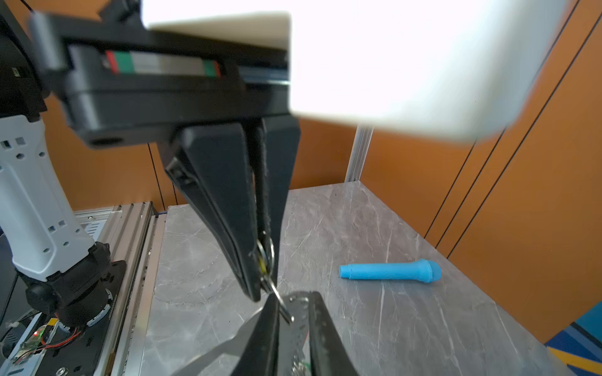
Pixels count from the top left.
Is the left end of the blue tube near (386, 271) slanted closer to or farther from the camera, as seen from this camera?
closer to the camera
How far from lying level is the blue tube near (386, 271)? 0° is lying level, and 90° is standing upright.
4°
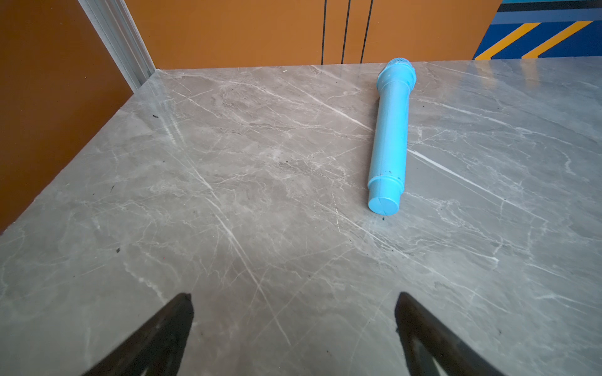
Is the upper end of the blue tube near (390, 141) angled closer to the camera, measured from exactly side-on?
no
